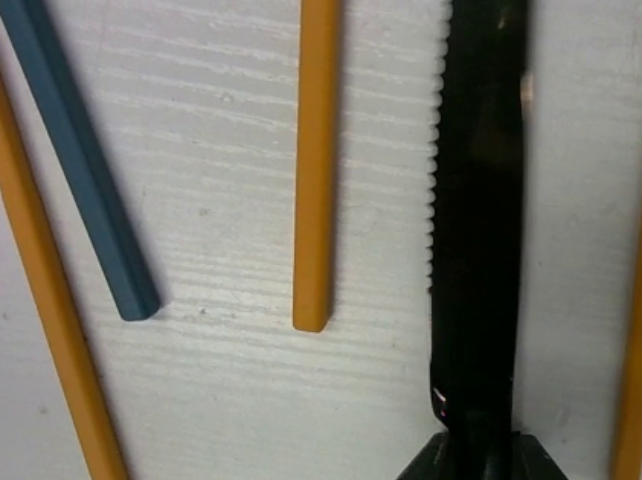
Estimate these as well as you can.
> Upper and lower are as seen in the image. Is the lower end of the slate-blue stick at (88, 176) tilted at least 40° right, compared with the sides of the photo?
no
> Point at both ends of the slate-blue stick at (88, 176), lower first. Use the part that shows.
(144, 319) and (16, 0)
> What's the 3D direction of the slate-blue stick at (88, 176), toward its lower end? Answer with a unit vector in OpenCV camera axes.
(0.22, 0.96, 0.17)
